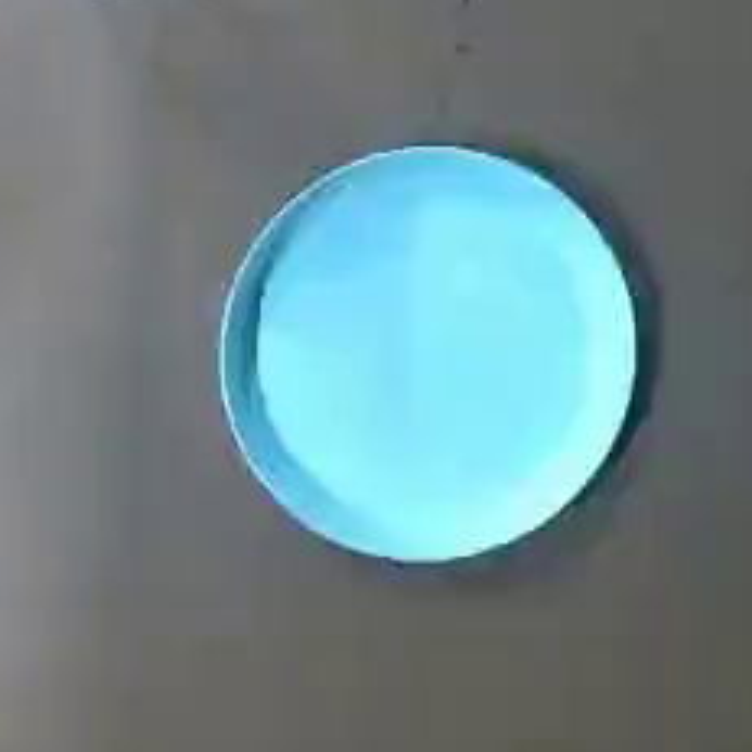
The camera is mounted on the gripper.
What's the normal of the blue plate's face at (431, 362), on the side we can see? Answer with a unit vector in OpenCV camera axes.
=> [0.10, 0.11, -0.99]
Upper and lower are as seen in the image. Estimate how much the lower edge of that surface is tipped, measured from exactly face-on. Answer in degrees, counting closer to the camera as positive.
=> -6
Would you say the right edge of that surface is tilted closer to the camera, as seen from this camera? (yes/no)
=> no
